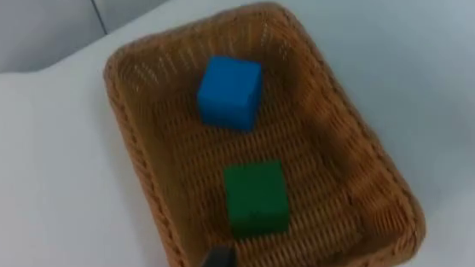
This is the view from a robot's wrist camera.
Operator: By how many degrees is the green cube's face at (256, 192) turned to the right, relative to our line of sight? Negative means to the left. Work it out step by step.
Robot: Normal (right, down, forward): (-0.06, -0.53, -0.85)
Result: -2
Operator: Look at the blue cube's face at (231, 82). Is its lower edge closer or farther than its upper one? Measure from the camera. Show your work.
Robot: Normal (right, down, forward): (-0.06, -0.50, -0.86)
Result: Closer.
